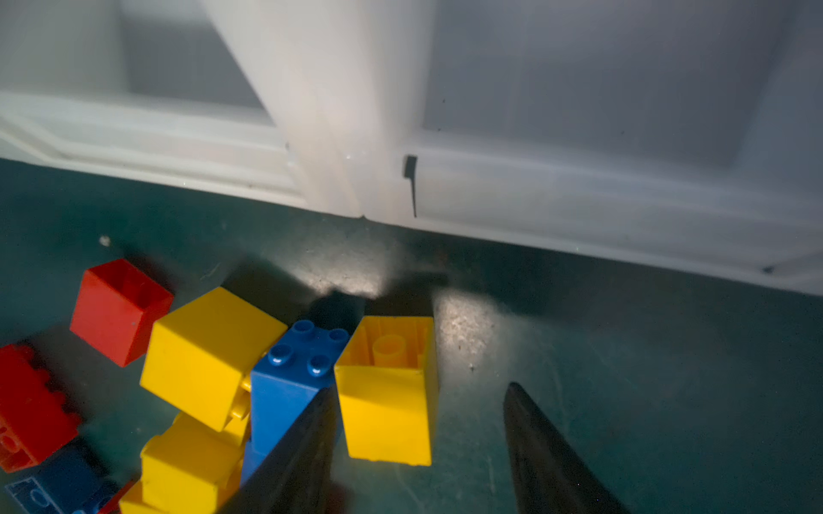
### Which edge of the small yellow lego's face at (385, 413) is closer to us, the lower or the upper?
the upper edge

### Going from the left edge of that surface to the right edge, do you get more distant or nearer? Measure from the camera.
nearer

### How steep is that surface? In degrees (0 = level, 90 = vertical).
3 deg

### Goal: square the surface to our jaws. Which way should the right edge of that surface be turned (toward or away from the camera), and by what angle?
turn it away from the camera by 9 deg

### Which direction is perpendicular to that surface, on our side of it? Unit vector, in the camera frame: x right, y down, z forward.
x=-0.15, y=0.28, z=-0.95

